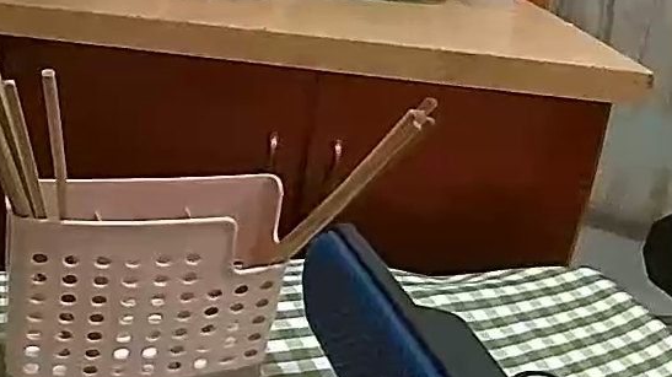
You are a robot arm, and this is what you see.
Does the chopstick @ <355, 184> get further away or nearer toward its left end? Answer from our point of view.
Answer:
further away
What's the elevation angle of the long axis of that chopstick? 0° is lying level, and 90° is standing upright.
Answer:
56 degrees
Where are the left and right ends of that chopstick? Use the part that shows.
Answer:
<269, 262> and <437, 101>
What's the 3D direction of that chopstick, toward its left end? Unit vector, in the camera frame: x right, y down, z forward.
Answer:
(-0.66, 0.62, 0.42)
